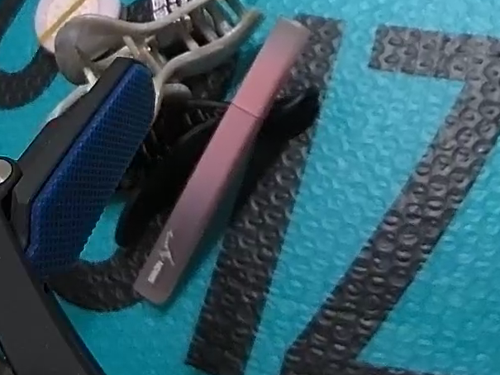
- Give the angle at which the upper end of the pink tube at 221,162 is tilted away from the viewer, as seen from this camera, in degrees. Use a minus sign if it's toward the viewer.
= -12
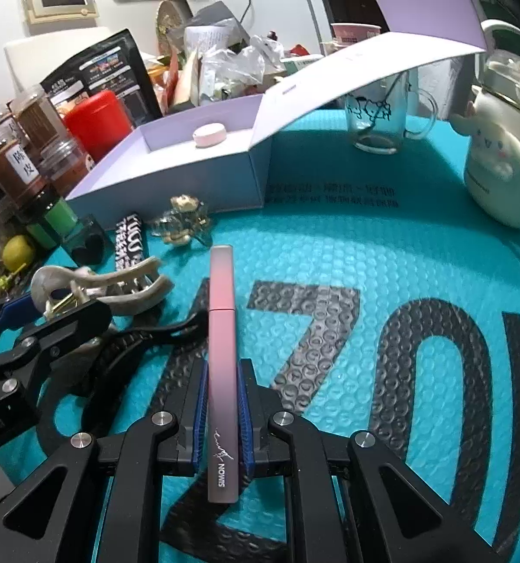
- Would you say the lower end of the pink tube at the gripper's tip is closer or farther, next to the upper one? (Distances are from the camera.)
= closer
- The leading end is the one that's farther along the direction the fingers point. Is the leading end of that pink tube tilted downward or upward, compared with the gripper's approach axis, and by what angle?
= upward by 42 degrees
